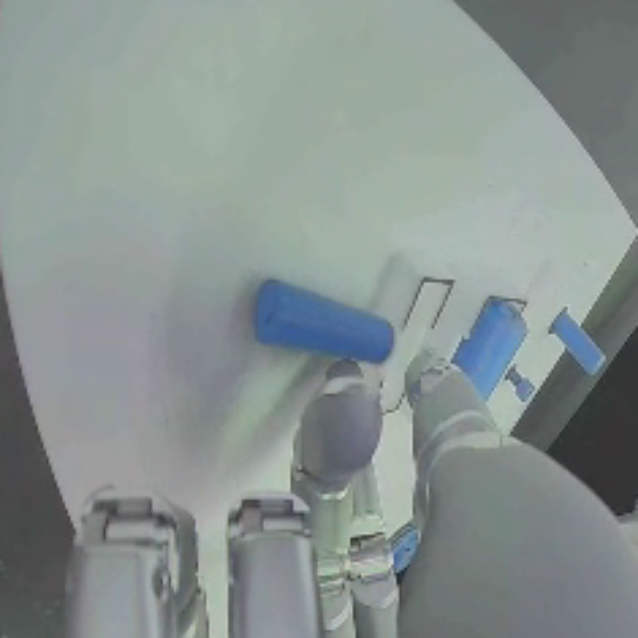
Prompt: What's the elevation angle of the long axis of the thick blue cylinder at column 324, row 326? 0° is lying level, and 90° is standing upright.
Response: 3°

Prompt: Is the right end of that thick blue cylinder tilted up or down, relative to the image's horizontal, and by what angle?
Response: 14° down

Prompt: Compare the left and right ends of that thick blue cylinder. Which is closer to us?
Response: the left end

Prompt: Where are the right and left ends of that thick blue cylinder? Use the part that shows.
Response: column 393, row 344 and column 254, row 309

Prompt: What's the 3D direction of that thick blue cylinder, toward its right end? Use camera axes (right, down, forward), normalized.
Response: [0.78, 0.17, 0.61]

